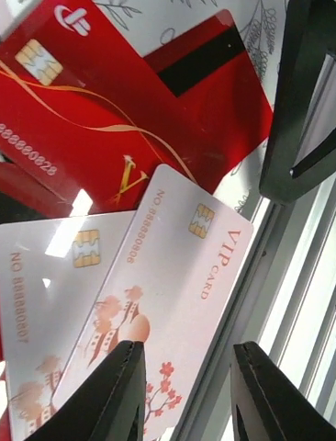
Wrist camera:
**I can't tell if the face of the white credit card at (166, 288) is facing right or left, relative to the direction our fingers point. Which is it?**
right

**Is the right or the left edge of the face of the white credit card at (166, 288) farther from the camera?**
the right edge

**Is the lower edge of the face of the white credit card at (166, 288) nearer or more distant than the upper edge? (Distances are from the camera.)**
more distant

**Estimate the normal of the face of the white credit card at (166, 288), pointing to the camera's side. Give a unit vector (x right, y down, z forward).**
(0.56, 0.08, -0.82)

